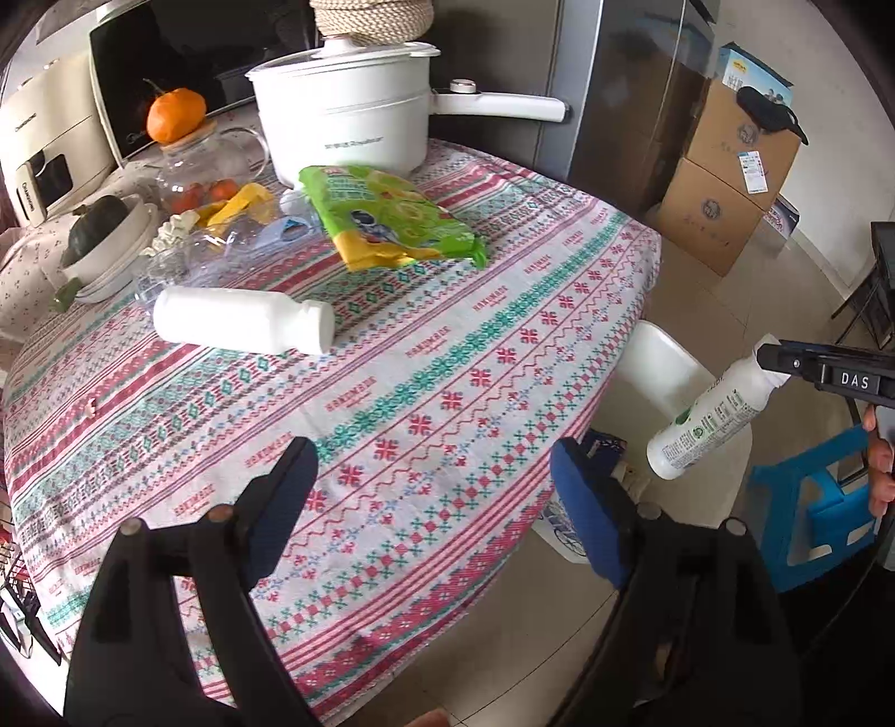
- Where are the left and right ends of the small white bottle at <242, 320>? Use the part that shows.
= <153, 311> and <334, 330>
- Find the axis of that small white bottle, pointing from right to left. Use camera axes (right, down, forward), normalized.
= [-0.99, -0.11, -0.11]
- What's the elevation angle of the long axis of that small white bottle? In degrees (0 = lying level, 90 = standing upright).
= 5°
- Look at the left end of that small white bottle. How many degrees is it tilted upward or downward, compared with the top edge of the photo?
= 6° up
